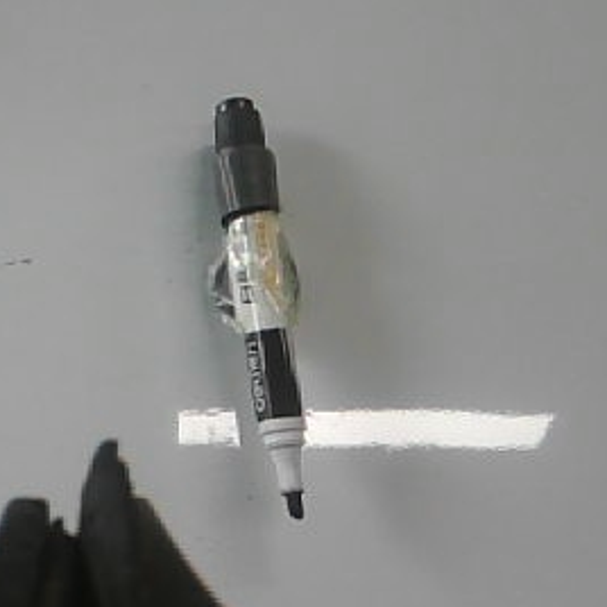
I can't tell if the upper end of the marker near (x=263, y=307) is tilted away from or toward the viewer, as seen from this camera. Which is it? away
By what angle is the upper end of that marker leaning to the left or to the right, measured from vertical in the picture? 7 degrees left
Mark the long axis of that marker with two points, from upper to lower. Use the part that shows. (x=236, y=97) and (x=291, y=518)
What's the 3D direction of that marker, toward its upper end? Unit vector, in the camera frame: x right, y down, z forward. [-0.13, -0.97, 0.21]
